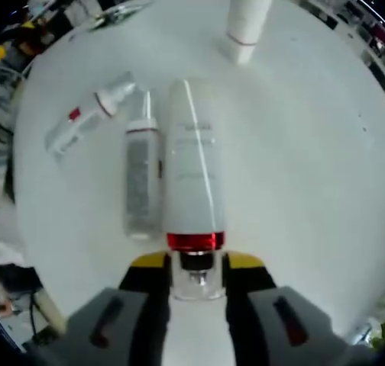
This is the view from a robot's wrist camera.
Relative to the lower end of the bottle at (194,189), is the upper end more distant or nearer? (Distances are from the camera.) More distant
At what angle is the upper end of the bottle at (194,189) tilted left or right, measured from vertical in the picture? 1 degree left
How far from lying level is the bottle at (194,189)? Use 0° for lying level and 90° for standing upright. 1 degree
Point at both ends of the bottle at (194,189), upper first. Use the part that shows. (193,78) and (196,299)
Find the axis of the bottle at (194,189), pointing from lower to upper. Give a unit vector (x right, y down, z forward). [-0.02, -0.99, 0.13]
